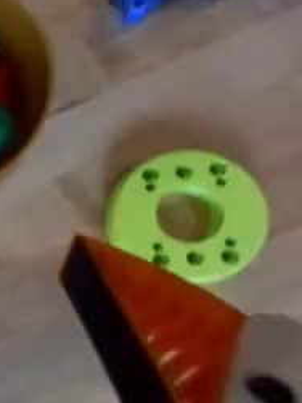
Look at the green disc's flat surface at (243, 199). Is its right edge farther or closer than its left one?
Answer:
farther
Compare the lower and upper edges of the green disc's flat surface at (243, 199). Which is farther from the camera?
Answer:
upper
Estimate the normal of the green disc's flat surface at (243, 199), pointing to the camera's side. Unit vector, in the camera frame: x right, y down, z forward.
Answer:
(0.28, -0.28, -0.92)
